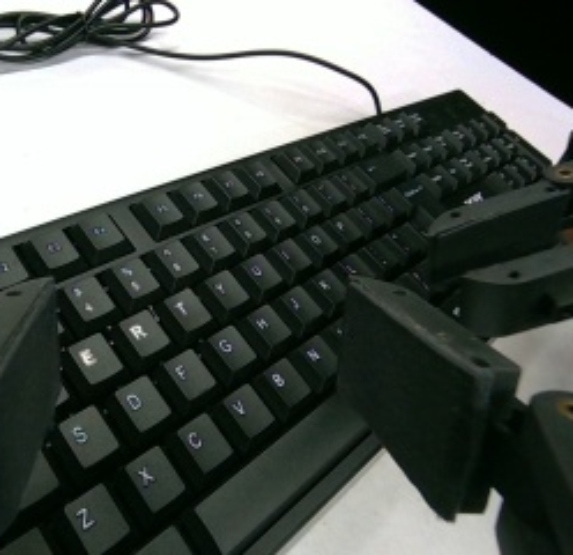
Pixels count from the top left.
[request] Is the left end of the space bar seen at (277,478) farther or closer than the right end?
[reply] Closer
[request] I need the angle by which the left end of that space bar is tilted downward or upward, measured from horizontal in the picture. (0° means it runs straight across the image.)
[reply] Downward by 40 degrees
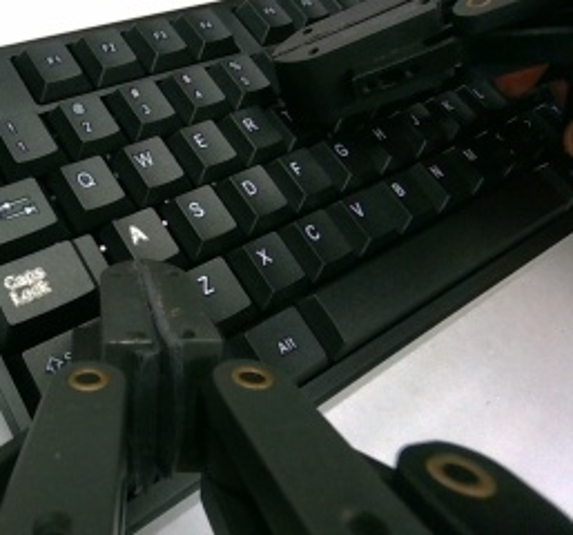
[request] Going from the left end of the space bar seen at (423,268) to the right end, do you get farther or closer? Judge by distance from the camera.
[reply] Farther
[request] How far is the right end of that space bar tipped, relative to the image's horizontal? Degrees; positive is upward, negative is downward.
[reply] 31
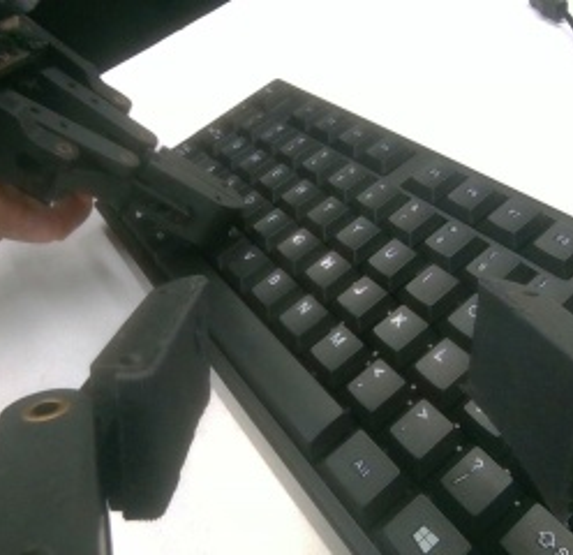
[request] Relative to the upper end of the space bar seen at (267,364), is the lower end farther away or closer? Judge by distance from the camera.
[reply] Closer
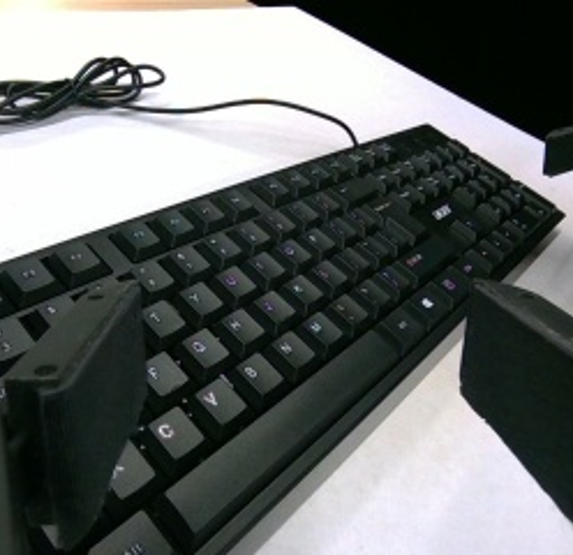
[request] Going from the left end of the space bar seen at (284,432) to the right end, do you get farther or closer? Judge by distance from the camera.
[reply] Farther
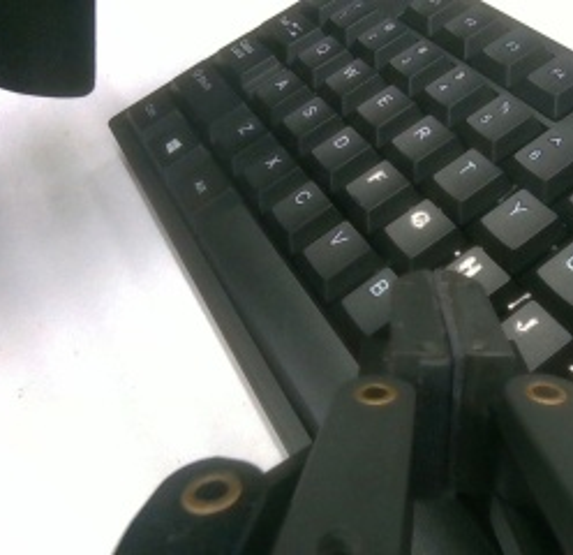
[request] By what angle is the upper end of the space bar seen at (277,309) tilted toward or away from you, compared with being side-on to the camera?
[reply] Away from me by 38 degrees
